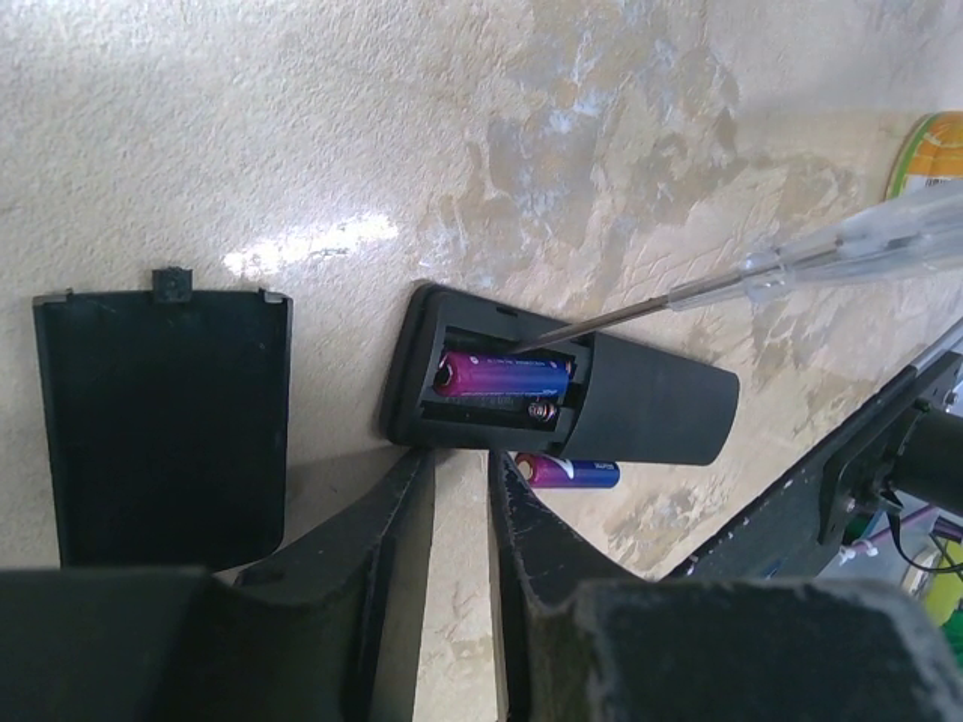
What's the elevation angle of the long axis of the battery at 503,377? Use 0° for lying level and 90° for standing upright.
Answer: 3°.
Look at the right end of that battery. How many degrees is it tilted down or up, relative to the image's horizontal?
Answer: Down by 3°.
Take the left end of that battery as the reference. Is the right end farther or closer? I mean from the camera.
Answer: Farther.
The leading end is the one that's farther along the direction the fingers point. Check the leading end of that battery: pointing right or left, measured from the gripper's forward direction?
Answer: Right.
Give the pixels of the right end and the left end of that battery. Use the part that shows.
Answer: 572,381 and 434,373
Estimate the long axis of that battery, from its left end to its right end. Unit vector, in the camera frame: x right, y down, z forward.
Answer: [0.79, 0.06, 0.61]
